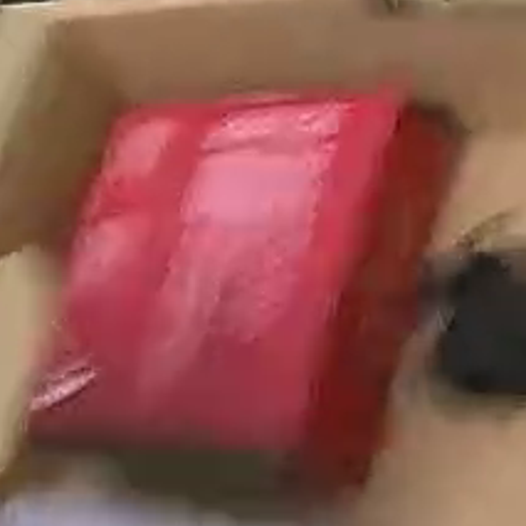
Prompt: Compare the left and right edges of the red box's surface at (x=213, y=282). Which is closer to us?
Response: Right

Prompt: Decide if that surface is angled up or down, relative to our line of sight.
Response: Up

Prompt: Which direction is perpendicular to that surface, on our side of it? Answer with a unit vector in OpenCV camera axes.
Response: x=-0.53, y=-0.48, z=-0.70

